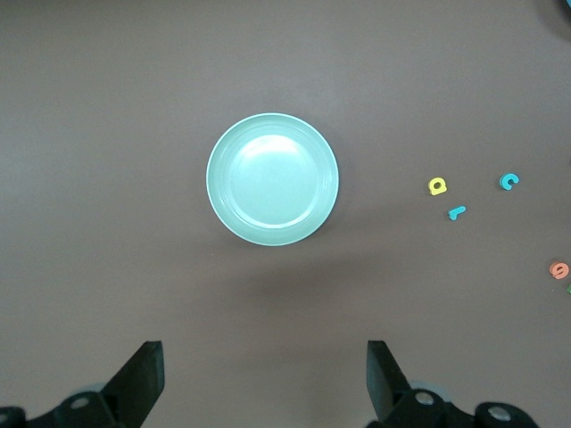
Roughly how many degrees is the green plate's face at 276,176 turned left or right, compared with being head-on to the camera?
left by 3°
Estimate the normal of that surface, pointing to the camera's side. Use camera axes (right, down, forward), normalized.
x=-0.03, y=0.15, z=-0.99
